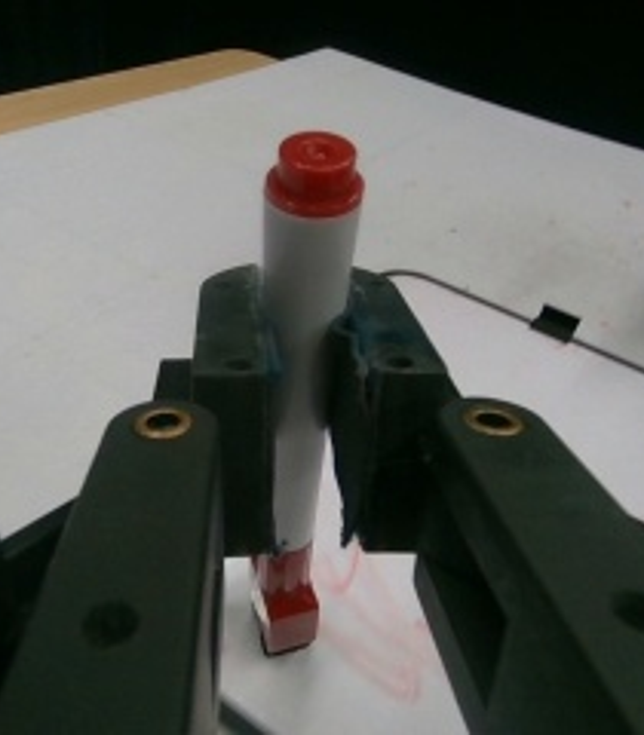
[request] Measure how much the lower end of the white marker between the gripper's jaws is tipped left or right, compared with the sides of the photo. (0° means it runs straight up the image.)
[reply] 3° left
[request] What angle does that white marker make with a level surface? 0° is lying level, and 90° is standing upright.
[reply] 79°
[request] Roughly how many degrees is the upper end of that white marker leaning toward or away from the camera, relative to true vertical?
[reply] 7° away from the camera
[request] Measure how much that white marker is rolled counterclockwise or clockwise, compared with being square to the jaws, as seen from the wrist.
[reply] 1° clockwise
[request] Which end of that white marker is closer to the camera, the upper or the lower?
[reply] the upper end
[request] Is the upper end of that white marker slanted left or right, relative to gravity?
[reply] left
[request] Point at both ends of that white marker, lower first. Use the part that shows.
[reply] <283, 654> and <315, 132>
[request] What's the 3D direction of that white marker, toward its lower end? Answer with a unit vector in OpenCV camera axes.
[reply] (-0.07, 0.87, 0.49)
